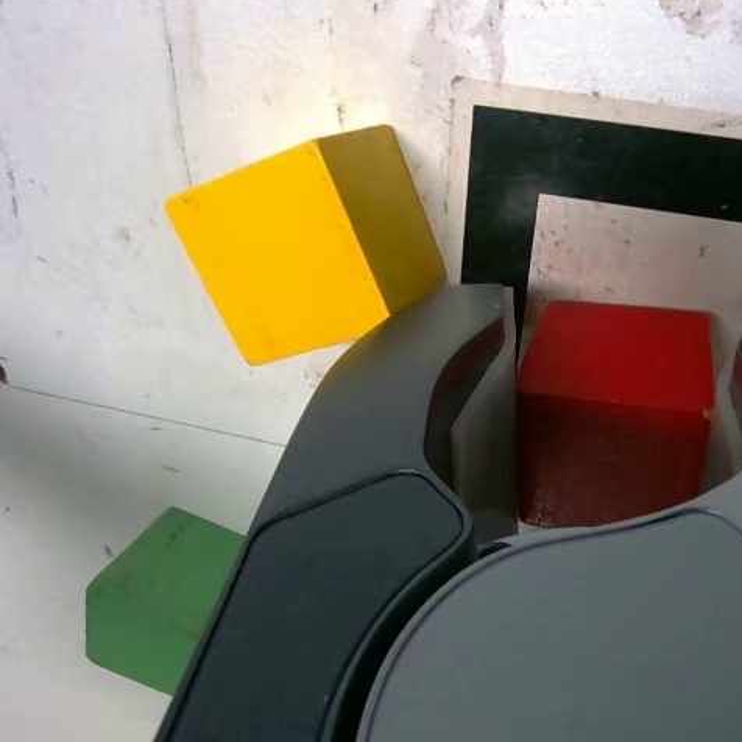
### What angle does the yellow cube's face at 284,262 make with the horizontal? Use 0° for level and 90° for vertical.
2 deg

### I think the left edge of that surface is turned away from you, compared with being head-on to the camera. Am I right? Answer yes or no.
yes

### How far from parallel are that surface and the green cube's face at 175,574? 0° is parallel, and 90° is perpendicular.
81 deg

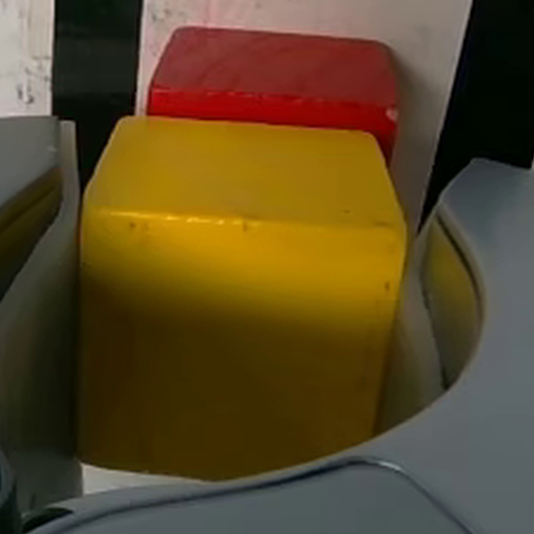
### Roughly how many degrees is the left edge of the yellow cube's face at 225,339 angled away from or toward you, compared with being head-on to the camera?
away by 3 deg

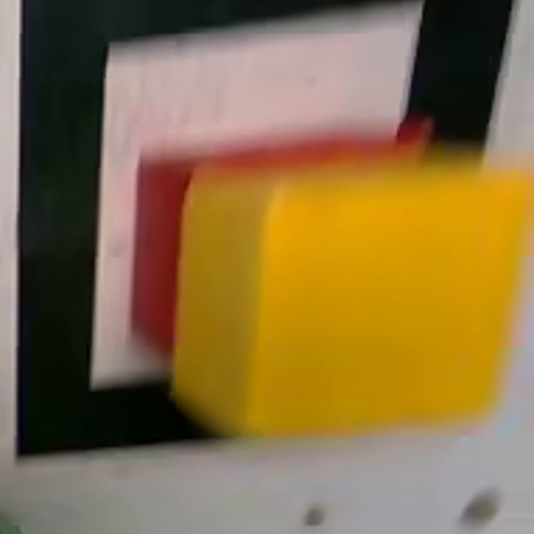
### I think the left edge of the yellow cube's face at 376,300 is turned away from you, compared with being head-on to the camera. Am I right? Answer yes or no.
no

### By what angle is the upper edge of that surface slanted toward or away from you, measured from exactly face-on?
toward by 12 deg

